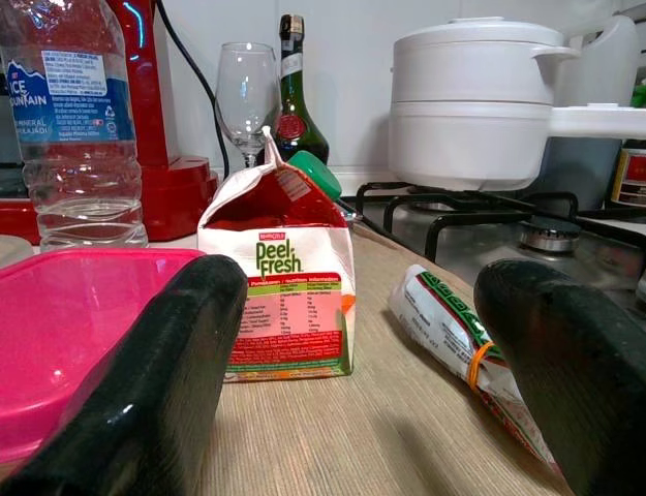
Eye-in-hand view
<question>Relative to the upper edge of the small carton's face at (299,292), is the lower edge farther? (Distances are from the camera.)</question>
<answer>Yes.</answer>
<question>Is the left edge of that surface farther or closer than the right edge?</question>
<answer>Closer.</answer>
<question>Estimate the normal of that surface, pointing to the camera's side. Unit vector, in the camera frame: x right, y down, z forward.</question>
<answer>(0.21, 0.16, -0.96)</answer>
